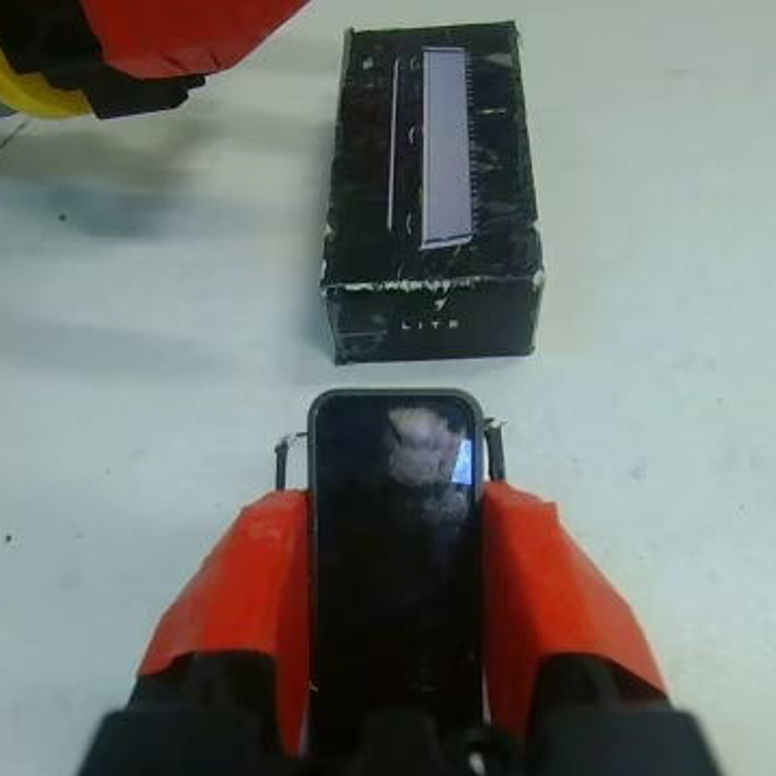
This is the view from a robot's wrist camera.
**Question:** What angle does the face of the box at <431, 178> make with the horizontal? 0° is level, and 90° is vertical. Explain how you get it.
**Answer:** Normal (right, down, forward): [-0.10, -0.63, -0.77]
Up: [-0.11, -0.63, -0.77]
Result: 0 degrees

